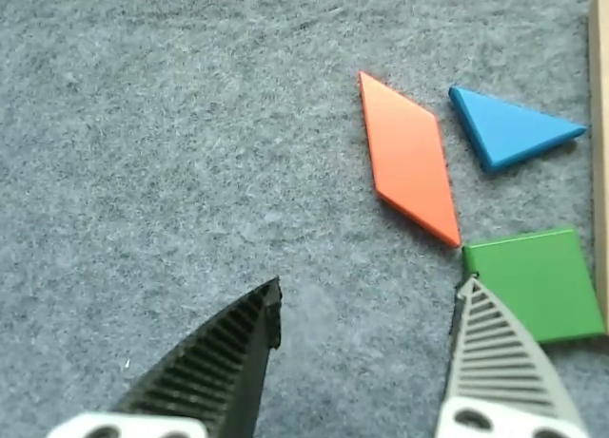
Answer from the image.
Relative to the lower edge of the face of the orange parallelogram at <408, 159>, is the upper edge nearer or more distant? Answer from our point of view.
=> More distant.
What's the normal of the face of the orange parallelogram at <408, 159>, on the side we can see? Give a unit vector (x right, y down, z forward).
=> x=-0.17, y=-0.22, z=-0.96
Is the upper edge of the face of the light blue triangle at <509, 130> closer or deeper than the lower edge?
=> Deeper.
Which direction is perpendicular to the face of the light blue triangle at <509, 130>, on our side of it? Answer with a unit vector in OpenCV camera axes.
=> x=-0.18, y=-0.21, z=-0.96
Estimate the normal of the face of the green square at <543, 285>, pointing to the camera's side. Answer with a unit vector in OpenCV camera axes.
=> x=-0.18, y=-0.22, z=-0.96
